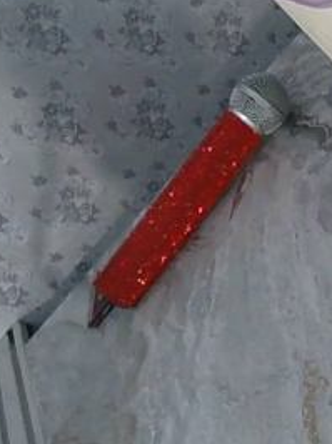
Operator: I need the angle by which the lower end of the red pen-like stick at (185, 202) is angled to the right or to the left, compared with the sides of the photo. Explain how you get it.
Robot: Ends: lower (93, 328); upper (275, 79)
Result: 36° left
